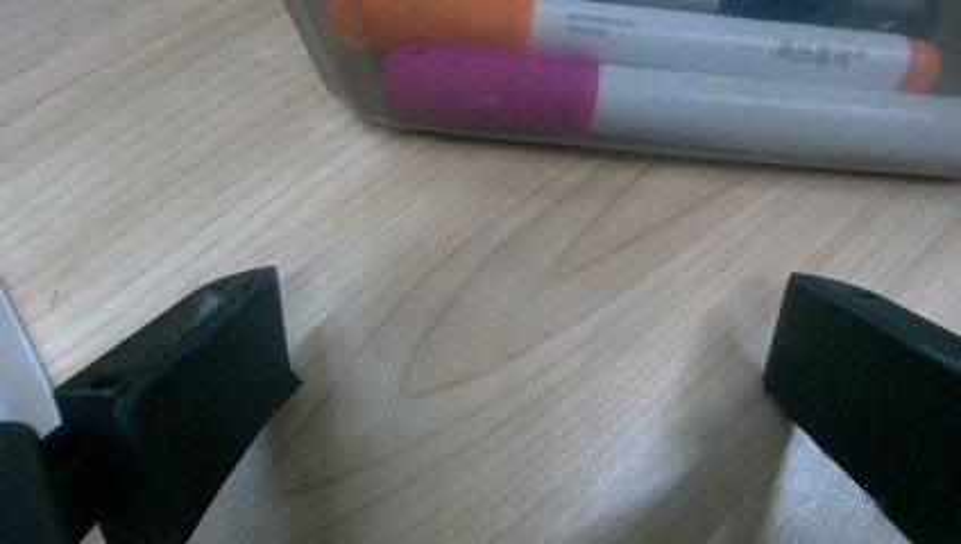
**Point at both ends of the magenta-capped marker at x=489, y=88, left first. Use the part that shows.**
x=381, y=78 and x=596, y=98

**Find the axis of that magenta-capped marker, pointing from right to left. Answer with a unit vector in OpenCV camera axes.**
[-0.99, -0.12, 0.06]

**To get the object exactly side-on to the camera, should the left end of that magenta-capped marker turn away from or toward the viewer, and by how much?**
Turn it 5 degrees toward the viewer.

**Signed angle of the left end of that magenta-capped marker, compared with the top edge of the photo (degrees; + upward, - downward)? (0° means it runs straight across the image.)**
5

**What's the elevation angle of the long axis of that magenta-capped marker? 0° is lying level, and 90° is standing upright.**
1 degree.

